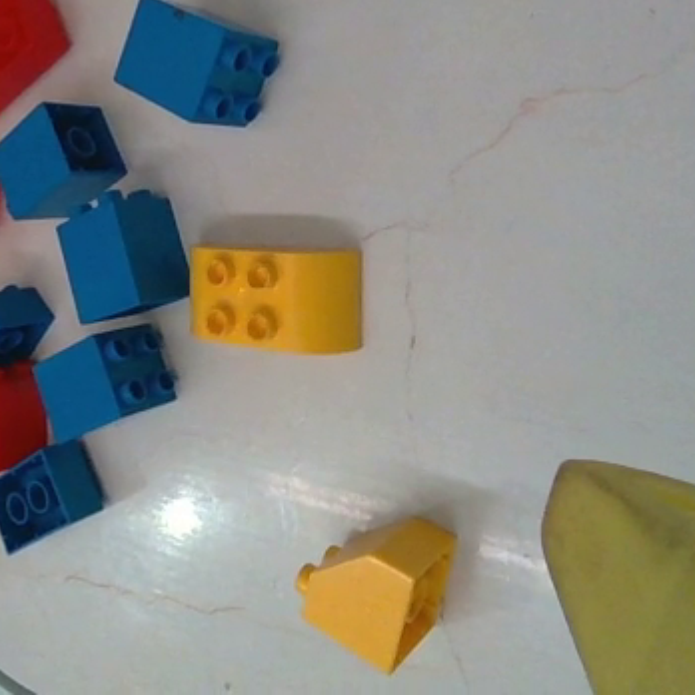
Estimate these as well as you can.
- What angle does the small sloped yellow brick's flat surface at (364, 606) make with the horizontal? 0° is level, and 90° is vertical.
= 0°.
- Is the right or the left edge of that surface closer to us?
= The right edge.
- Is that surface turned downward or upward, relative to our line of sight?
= Downward.
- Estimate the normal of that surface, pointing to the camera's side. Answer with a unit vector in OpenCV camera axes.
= x=-0.45, y=0.17, z=-0.88
